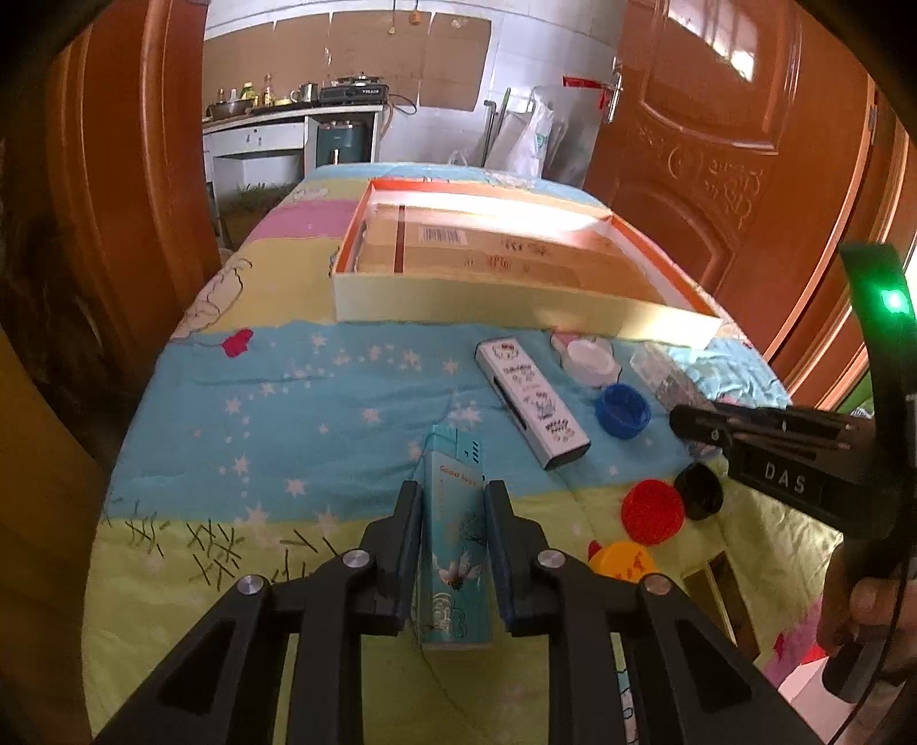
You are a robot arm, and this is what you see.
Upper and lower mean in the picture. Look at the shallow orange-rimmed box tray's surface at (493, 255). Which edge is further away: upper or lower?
Upper.
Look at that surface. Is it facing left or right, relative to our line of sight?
Right.
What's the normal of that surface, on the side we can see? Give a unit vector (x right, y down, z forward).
(0.15, -0.73, -0.67)
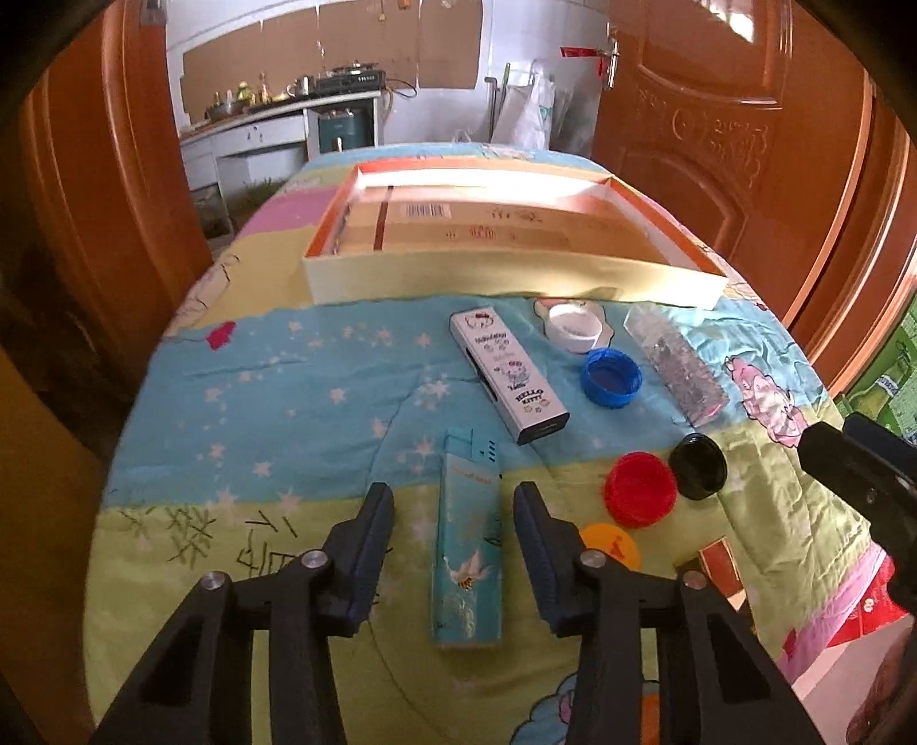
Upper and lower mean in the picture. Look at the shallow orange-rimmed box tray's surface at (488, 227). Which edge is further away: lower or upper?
Upper.
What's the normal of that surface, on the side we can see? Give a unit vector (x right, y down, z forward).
(0.06, -0.68, -0.73)
